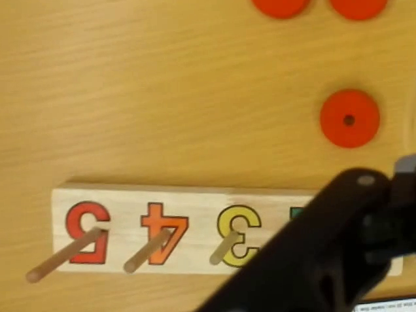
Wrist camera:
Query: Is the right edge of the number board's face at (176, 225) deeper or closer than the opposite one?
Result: Closer.
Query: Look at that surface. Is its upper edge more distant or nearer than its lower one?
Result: Nearer.
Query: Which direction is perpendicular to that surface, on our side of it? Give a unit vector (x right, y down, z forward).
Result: (-0.33, 0.28, -0.90)
